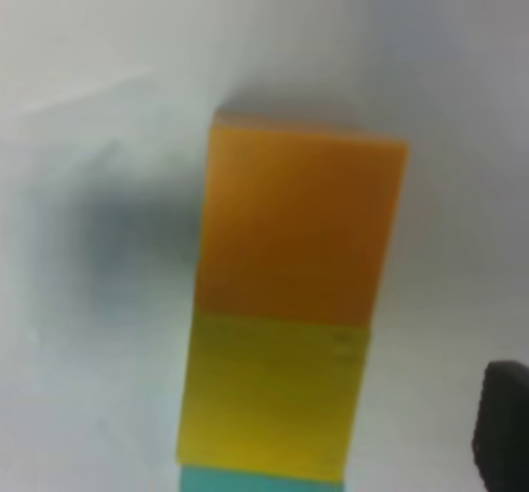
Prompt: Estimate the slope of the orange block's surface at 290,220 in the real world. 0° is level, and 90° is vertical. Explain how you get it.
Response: Normal (right, down, forward): [0.06, 0.26, -0.96]
Up: [0.03, 0.25, -0.97]
Result: 2 degrees

